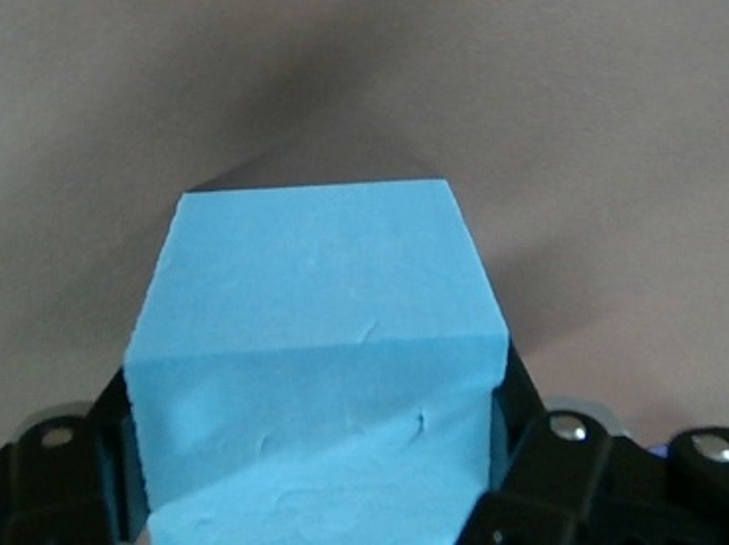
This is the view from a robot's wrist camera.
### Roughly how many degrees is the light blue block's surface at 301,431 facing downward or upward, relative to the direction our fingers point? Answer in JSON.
{"direction": "down", "degrees": 5}

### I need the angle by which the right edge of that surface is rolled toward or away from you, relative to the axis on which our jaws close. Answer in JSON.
{"direction": "away", "degrees": 5}

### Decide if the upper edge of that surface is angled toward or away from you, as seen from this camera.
toward

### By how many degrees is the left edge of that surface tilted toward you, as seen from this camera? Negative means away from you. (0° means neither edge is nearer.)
1

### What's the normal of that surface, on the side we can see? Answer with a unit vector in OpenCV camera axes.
x=0.08, y=0.44, z=-0.89

